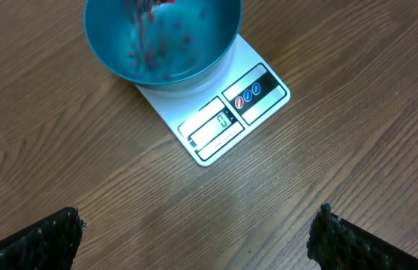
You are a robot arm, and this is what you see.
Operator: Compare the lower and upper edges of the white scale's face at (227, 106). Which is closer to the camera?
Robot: the lower edge
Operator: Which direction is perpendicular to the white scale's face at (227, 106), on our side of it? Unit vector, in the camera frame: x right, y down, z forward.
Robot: (0.04, -0.12, -0.99)
